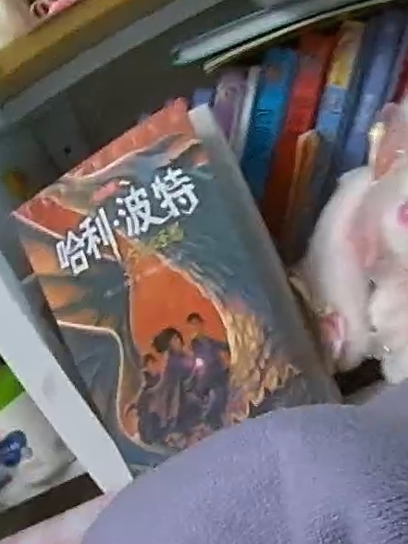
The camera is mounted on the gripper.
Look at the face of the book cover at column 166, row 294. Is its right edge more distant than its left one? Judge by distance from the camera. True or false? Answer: False
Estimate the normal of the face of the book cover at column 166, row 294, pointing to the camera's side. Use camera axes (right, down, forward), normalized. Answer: [-0.47, 0.19, -0.86]
